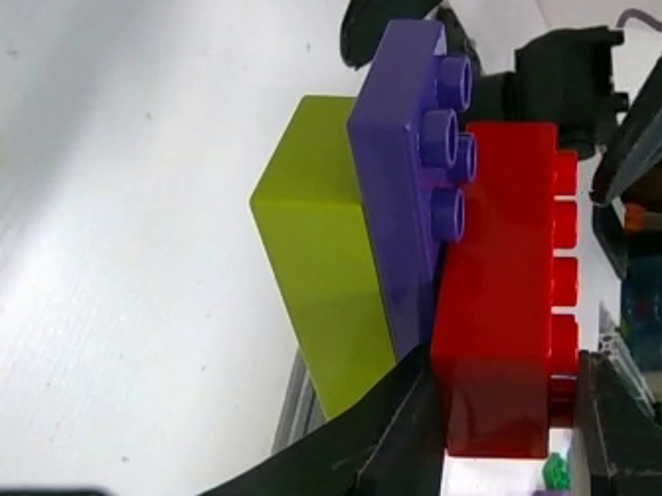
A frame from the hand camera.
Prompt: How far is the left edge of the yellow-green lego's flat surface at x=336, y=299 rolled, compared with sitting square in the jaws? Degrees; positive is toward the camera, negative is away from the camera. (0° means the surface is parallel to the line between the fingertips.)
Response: -7

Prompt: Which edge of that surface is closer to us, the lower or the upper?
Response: the upper edge

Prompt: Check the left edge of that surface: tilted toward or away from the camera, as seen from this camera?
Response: away from the camera

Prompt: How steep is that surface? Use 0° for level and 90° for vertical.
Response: 87°

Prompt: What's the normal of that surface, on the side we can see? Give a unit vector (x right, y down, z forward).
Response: [-0.32, 0.63, -0.71]

